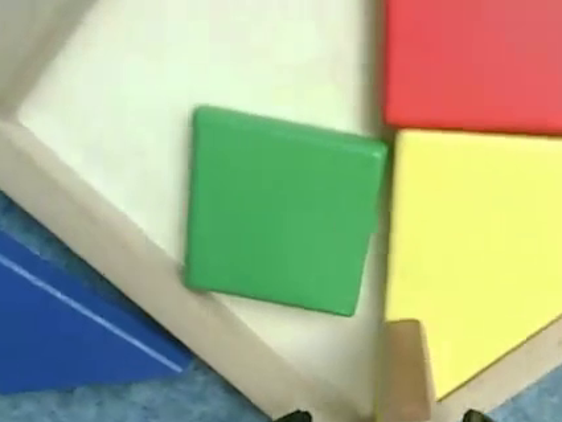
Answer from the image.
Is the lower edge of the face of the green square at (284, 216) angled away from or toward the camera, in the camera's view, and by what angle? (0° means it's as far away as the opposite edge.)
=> Away by 17°
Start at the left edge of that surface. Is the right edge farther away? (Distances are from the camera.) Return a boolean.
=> False
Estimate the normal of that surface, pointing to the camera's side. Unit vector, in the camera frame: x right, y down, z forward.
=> (-0.14, 0.28, -0.95)
